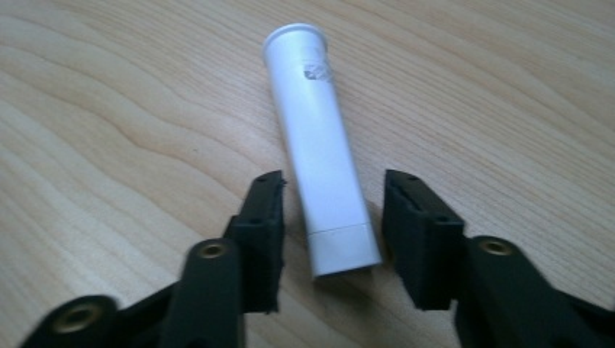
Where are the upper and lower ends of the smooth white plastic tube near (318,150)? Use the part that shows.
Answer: (286,25) and (347,270)
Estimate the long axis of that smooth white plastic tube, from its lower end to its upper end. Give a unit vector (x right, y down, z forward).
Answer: x=-0.21, y=-0.91, z=0.37
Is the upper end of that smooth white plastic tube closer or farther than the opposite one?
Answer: Farther.
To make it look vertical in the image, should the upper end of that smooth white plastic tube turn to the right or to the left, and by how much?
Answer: Turn it to the right by 14 degrees.
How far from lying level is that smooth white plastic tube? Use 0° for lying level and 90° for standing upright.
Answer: 3 degrees.
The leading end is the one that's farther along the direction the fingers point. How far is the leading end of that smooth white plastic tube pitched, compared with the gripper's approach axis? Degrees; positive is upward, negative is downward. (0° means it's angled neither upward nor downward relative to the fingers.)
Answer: 50
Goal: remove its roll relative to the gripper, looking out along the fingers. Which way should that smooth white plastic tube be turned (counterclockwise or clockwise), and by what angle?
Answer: Turn it clockwise by 16 degrees.
